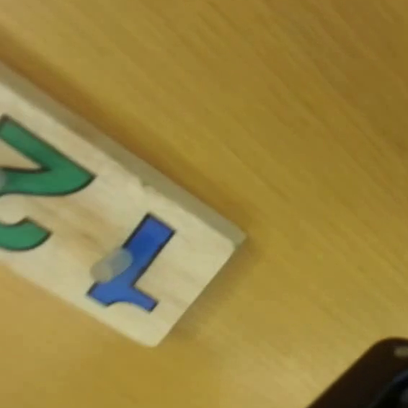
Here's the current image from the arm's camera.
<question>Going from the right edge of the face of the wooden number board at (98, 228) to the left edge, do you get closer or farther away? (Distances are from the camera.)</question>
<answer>Farther away.</answer>
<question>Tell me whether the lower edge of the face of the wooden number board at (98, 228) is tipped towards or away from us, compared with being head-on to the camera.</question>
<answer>Away from us.</answer>
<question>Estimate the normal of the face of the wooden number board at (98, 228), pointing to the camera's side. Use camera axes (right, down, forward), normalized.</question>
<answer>[-0.35, 0.33, -0.88]</answer>
